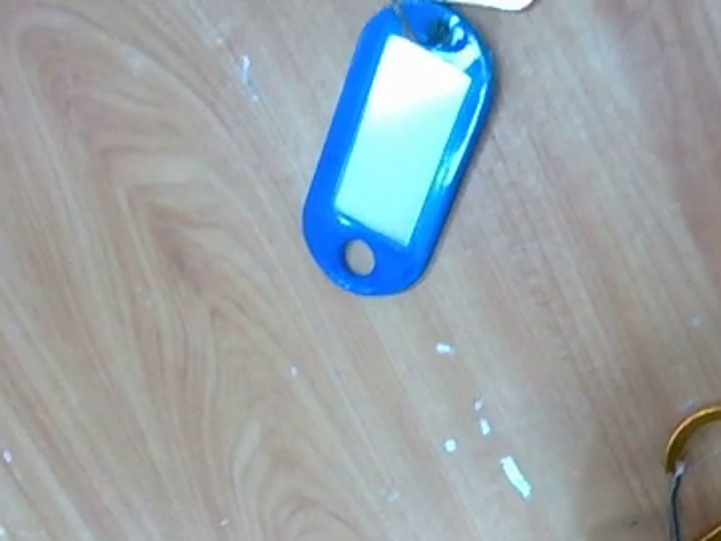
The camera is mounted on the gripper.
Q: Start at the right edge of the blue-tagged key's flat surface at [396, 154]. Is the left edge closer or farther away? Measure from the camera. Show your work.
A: Normal (right, down, forward): [-0.43, 0.14, -0.89]
Result: farther away
